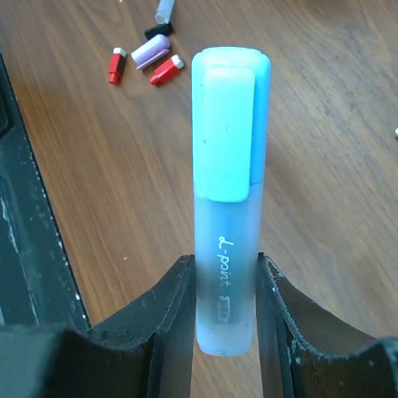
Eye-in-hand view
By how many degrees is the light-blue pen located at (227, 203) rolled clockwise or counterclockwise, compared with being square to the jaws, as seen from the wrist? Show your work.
Ends: upper (232, 46); lower (223, 356)
Axis, lower to upper (right, down, forward): (-0.01, -0.91, -0.42)
Fingers: (0.06, -0.73, 0.68)
Result: CW by 2 deg.
